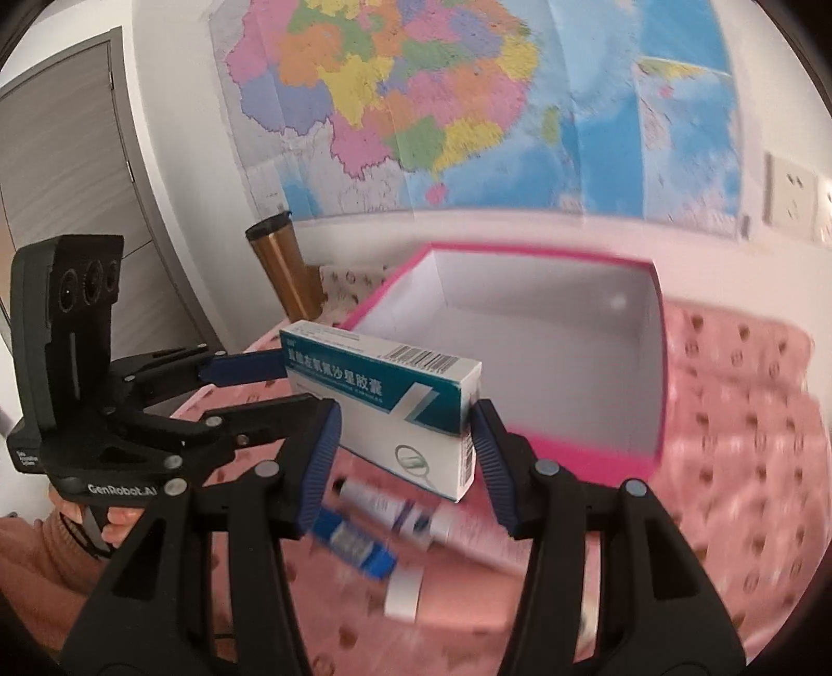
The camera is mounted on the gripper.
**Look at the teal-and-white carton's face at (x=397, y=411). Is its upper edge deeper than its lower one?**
No

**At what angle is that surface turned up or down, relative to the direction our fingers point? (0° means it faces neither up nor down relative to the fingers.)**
6 degrees down

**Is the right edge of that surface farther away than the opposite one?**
No

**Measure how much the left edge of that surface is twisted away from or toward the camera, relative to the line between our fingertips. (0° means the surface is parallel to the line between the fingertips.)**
35 degrees away from the camera

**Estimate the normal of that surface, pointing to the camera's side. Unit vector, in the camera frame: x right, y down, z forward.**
(-0.55, 0.31, -0.78)

